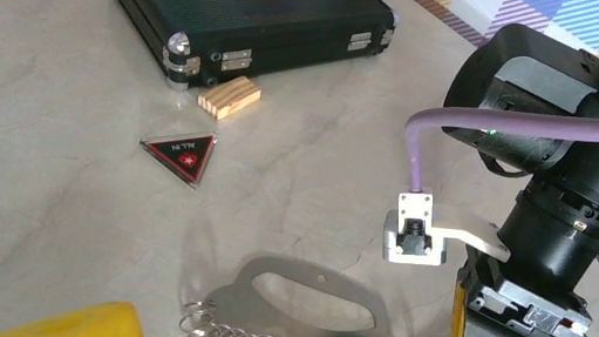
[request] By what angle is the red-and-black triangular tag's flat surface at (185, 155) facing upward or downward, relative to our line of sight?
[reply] Up by 43°.
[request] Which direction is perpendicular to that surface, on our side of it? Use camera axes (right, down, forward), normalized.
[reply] [0.21, -0.66, -0.72]
